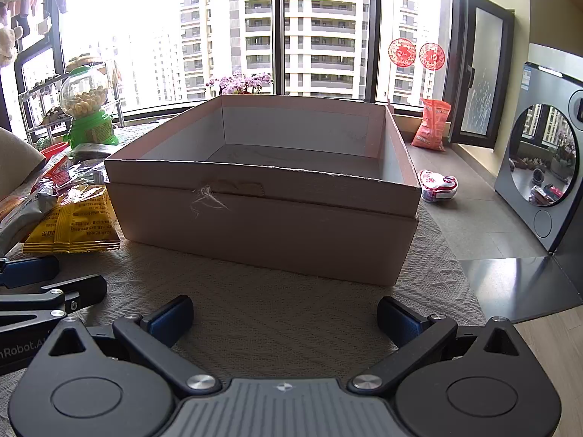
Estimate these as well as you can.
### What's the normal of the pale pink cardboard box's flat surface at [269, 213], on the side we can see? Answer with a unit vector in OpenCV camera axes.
(-0.22, 0.52, -0.83)

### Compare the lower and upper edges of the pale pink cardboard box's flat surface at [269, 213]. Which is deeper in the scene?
lower

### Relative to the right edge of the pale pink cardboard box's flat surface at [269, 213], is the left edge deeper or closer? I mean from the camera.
deeper

